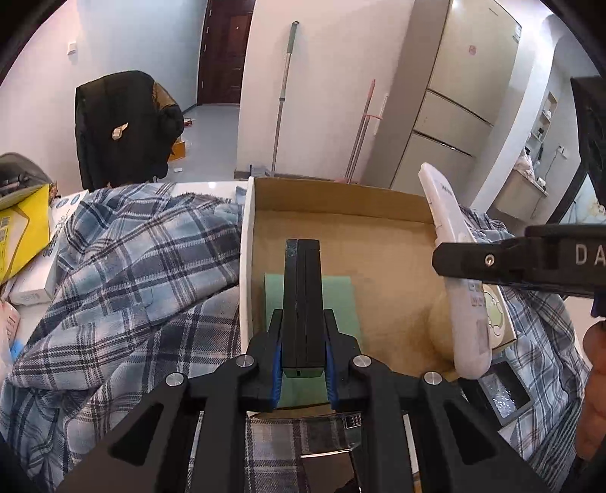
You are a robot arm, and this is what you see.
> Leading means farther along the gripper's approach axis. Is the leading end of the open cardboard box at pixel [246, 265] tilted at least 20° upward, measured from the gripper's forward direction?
yes
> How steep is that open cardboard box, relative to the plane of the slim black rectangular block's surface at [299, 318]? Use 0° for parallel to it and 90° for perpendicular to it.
1°
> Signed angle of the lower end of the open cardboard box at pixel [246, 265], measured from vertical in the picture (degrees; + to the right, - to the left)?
-2
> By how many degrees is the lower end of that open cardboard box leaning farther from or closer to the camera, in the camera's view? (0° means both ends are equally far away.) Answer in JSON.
{"direction": "closer", "degrees": 41}
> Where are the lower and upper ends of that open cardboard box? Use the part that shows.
[246, 353] and [251, 176]
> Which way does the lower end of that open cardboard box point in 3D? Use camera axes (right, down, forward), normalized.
(0.12, 0.77, -0.63)
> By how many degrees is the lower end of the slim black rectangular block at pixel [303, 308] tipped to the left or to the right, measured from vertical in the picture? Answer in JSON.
{"direction": "left", "degrees": 1}
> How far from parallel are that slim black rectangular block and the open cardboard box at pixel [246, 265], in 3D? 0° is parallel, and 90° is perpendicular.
8°
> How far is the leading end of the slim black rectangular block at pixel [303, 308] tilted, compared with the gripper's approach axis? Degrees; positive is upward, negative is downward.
37
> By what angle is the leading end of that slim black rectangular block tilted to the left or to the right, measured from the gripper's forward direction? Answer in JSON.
{"direction": "right", "degrees": 2}
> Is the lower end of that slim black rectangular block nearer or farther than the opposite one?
nearer
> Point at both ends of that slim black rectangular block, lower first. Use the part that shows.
[301, 378] and [304, 239]
